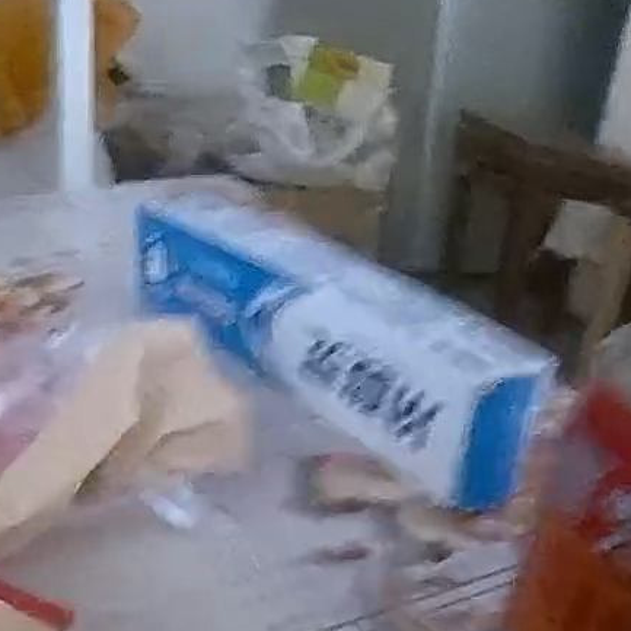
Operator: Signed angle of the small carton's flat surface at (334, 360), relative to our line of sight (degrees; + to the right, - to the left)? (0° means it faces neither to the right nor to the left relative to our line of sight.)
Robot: -51
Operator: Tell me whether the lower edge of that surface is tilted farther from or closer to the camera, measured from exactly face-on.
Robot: farther
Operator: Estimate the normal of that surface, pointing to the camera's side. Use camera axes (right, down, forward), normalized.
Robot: x=-0.78, y=0.08, z=-0.62
